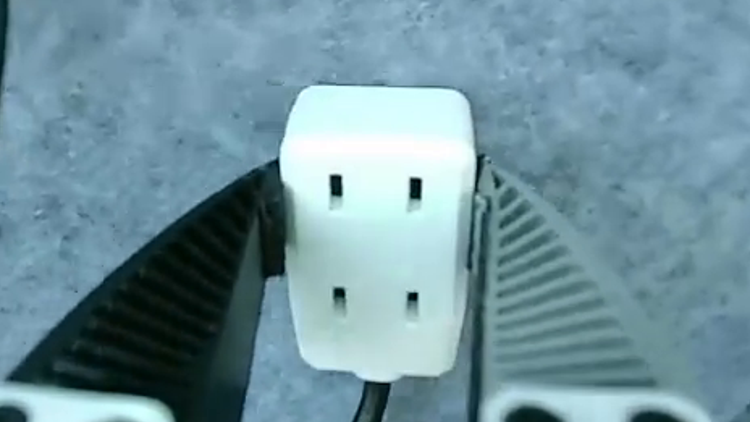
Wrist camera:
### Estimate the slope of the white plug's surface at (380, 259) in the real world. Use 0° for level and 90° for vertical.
8 deg

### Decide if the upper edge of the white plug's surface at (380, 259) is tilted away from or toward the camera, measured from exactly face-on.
Toward

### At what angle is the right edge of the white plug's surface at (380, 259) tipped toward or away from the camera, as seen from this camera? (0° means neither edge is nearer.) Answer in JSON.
{"direction": "toward", "degrees": 4}

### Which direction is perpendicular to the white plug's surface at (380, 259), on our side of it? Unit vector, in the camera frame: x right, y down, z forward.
x=-0.06, y=0.59, z=-0.80

